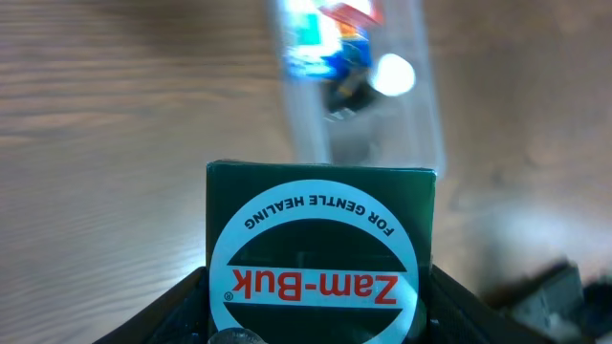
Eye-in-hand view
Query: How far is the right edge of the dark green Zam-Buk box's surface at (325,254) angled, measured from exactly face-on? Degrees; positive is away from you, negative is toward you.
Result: 4
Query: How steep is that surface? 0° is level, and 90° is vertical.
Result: 20 degrees
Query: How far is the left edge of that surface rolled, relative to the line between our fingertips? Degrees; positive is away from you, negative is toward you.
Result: -1
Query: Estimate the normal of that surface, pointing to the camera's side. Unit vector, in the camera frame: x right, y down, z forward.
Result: [0.00, -0.03, -1.00]
